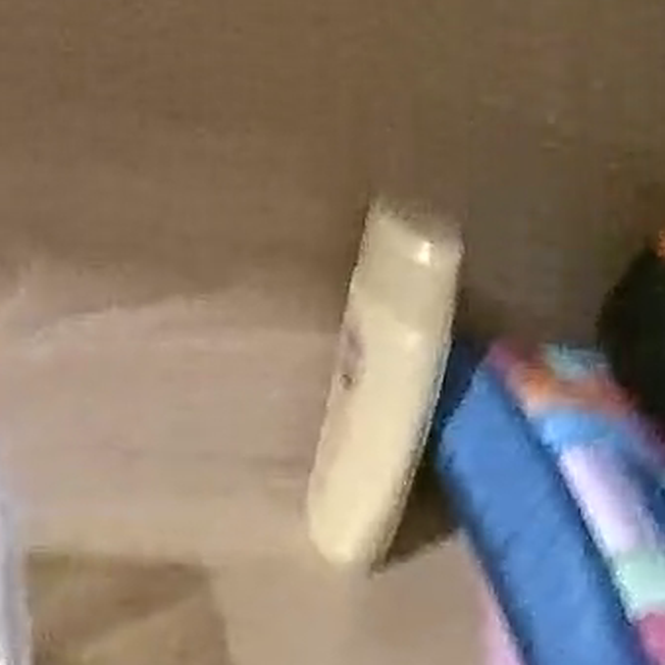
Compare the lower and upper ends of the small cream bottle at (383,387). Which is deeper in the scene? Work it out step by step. Ends: upper (417,209); lower (337,564)
Axis, lower to upper (right, down, forward): [0.21, -0.88, -0.43]
Result: The lower end
